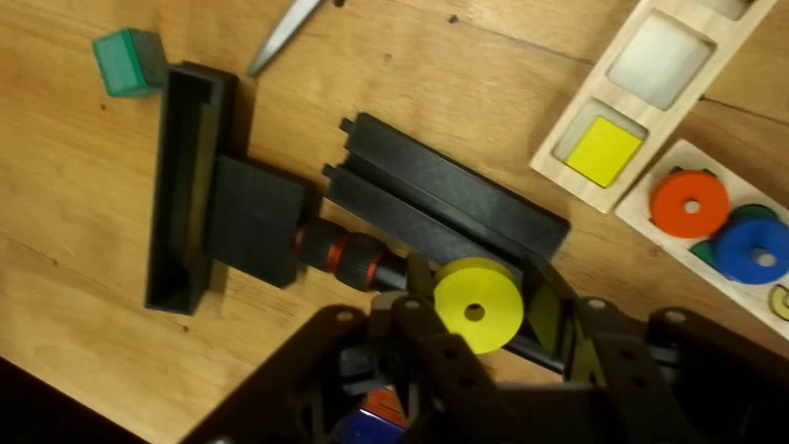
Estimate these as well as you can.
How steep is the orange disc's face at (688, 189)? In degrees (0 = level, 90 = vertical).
3 degrees
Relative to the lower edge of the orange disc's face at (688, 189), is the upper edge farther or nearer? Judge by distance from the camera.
Nearer
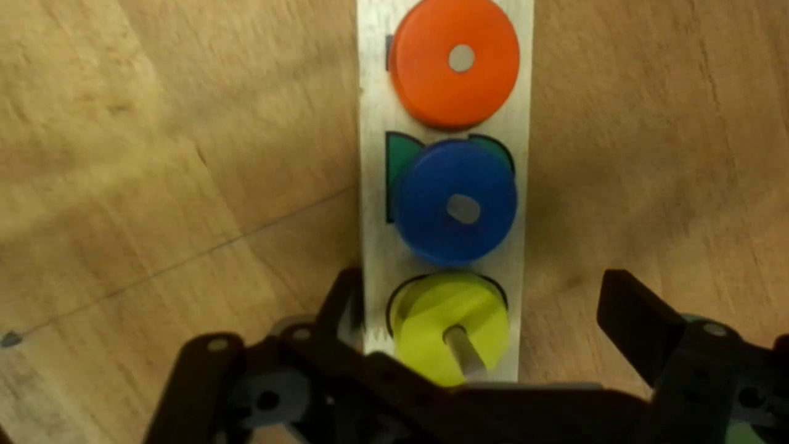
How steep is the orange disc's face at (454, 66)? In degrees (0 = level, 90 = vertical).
2 degrees
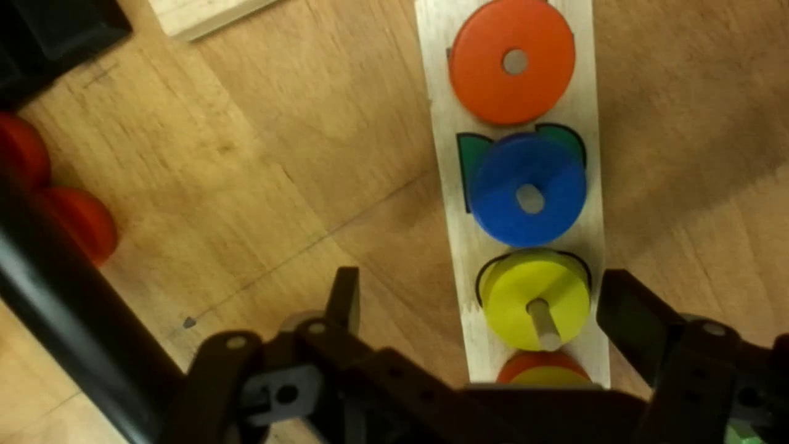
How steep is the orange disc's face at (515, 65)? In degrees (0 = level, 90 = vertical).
3 degrees
